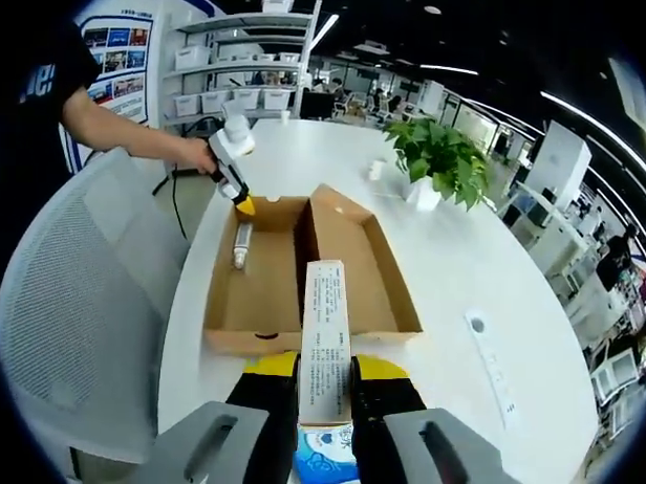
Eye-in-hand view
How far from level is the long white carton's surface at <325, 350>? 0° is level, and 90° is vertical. 8°
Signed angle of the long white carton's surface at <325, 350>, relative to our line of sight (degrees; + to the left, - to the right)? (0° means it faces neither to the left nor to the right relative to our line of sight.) -2
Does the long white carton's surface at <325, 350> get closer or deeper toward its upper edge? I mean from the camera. deeper
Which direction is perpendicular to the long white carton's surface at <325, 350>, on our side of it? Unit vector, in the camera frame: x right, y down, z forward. x=0.02, y=-0.78, z=-0.62
